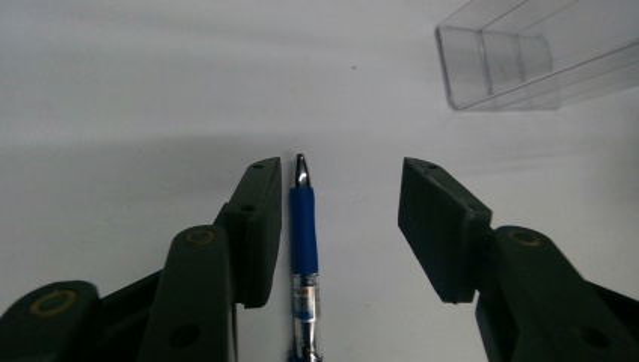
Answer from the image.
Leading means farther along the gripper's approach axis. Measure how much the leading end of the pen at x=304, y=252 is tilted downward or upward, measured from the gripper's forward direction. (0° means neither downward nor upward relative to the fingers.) upward by 66°
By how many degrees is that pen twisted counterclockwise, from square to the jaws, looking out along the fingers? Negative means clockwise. 3
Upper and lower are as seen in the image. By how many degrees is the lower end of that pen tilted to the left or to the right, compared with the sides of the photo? to the right by 2°
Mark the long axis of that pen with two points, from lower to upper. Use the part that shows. x=308, y=361 and x=300, y=154
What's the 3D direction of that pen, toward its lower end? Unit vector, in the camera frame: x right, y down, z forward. [0.05, 0.99, -0.12]
